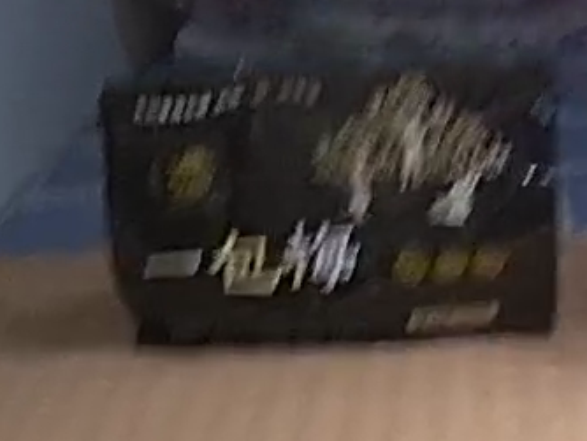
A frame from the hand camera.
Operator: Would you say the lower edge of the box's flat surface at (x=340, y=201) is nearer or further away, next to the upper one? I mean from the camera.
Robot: further away
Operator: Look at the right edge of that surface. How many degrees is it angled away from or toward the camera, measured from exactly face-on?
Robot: 4° toward the camera
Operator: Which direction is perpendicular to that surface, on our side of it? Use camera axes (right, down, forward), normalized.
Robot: x=-0.11, y=0.19, z=-0.98
